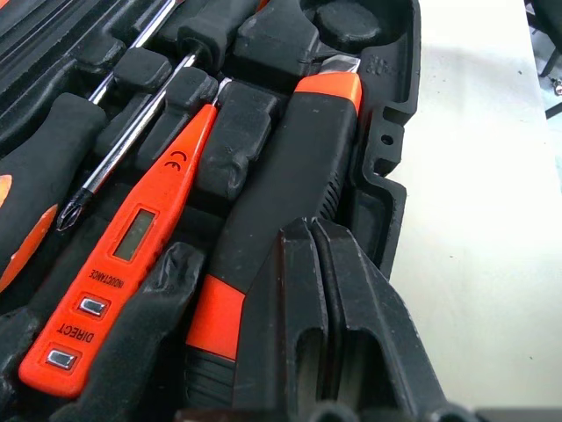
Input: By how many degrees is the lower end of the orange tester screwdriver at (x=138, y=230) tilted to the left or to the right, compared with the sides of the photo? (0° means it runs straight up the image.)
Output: 32° left
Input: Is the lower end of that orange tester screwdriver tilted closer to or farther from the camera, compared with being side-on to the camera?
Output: closer
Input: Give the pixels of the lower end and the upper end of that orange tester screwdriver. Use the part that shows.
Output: (x=40, y=390) and (x=219, y=100)
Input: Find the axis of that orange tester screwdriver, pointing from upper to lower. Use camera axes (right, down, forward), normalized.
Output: [-0.31, 0.80, -0.51]
